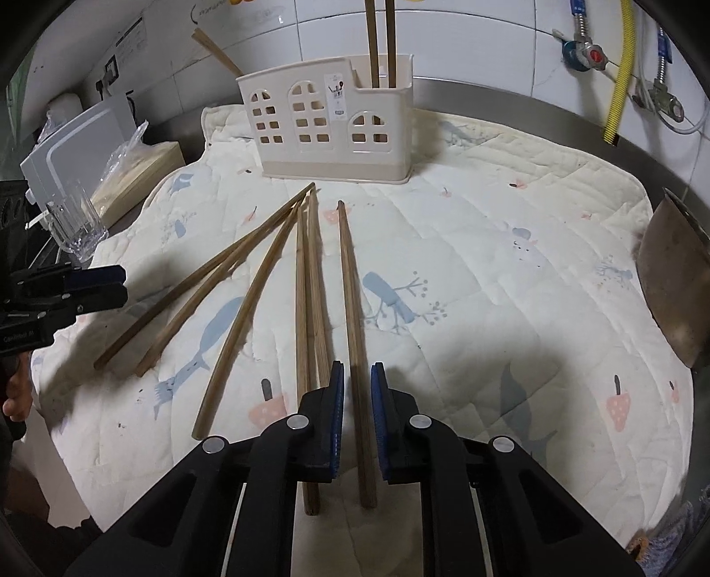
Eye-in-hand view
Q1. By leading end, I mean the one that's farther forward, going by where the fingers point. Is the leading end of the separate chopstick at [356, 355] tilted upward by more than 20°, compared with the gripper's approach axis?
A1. yes

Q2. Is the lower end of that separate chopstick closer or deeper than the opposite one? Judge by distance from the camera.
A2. closer

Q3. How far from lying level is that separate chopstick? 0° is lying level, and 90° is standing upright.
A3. 0°

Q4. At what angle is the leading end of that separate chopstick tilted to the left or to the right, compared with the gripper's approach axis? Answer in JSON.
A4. {"direction": "left", "degrees": 5}

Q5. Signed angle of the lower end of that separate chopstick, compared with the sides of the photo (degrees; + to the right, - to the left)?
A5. 5

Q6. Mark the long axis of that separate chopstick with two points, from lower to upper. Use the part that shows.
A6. [370, 508] and [343, 200]

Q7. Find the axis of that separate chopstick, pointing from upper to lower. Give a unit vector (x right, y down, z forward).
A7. (0.07, 0.74, -0.67)

